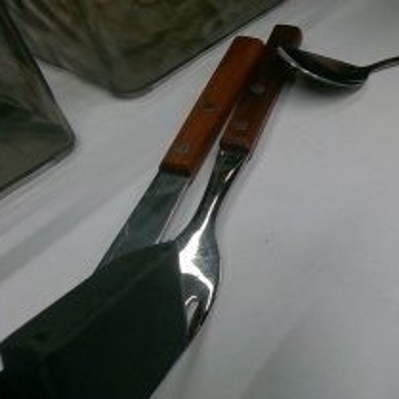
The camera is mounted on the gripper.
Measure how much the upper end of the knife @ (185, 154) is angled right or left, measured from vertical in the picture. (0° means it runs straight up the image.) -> 30° right.
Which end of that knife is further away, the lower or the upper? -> Upper.
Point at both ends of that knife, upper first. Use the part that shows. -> (254, 36) and (115, 275)
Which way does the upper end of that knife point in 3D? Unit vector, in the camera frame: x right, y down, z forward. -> [0.38, -0.78, 0.49]
